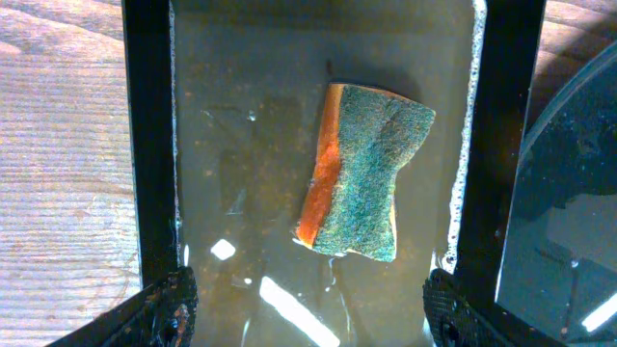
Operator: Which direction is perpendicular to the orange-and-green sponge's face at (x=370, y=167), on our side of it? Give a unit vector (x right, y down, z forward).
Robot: (0.09, 0.15, -0.98)
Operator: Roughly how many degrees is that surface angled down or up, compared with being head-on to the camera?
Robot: 8° down
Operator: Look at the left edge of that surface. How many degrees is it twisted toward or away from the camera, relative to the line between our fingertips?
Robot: 5° toward the camera
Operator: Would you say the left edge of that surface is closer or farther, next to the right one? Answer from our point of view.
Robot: closer
